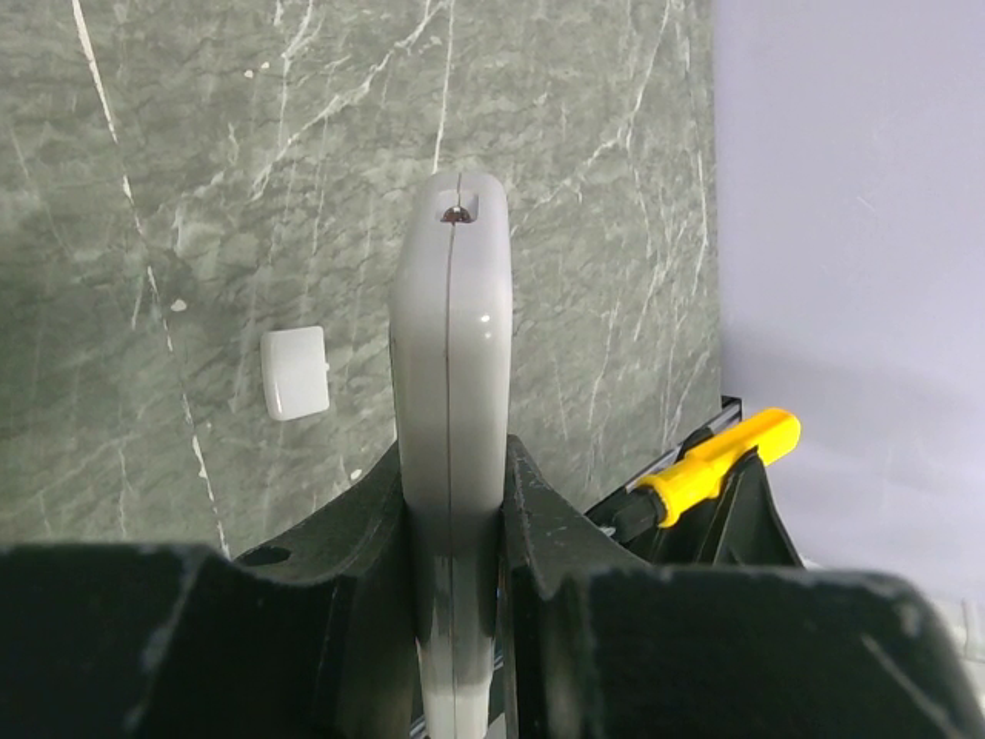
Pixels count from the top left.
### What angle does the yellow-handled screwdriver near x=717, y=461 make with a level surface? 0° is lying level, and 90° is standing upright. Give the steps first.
Ends: left x=644, y=505; right x=793, y=413
Axis, right to left (right, down, forward): [-0.82, 0.32, -0.48]
Up: [0.71, 0.10, -0.69]
Result: 13 degrees

